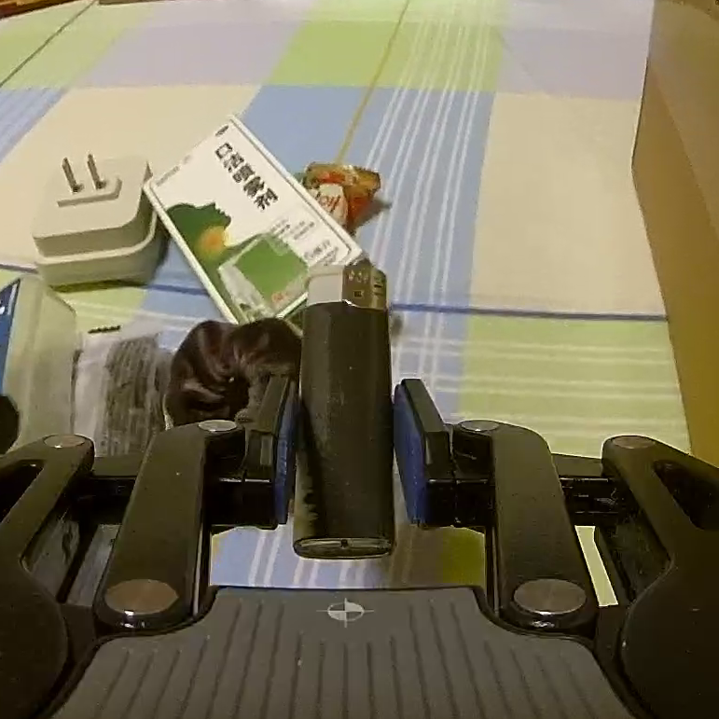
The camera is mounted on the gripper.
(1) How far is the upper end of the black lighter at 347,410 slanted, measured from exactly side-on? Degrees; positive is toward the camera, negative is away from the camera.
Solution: -18
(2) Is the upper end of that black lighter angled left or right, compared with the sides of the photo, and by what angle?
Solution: 0 degrees
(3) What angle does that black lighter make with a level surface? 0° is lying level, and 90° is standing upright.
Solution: 16 degrees
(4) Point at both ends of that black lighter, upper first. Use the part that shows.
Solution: 348,260 and 347,558
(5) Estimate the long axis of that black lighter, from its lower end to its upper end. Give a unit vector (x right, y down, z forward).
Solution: (0.00, -0.93, 0.37)
